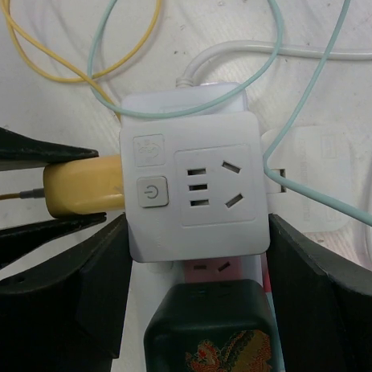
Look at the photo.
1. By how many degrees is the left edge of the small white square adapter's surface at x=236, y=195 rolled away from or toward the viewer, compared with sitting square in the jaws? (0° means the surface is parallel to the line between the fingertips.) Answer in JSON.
{"direction": "away", "degrees": 5}
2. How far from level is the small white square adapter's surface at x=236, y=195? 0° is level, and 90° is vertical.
4 degrees.
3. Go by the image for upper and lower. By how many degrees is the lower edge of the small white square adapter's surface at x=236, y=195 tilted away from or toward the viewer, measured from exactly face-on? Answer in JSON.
{"direction": "away", "degrees": 2}
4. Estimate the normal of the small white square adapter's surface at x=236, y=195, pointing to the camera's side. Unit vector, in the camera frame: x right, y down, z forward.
x=-0.15, y=0.00, z=-0.99
